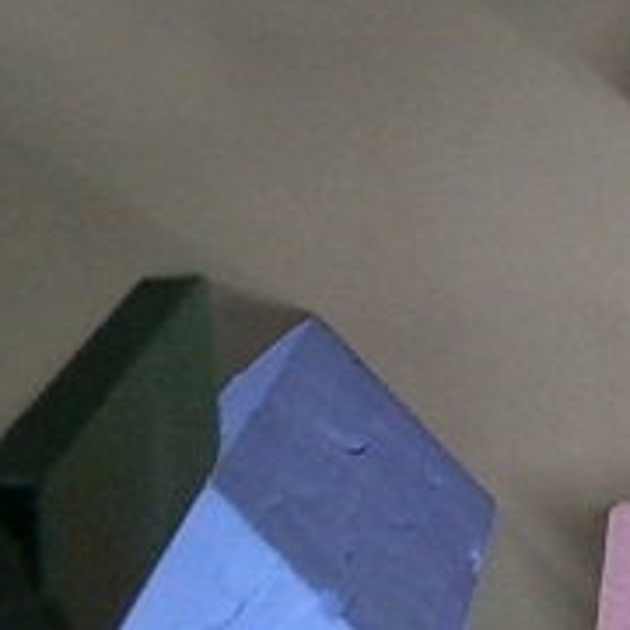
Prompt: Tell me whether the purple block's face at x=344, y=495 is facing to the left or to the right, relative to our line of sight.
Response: To the right

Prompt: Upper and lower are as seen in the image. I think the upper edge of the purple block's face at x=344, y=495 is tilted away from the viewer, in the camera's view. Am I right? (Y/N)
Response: Y

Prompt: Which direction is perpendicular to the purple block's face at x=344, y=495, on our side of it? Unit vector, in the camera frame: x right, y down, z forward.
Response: (0.67, -0.51, -0.54)

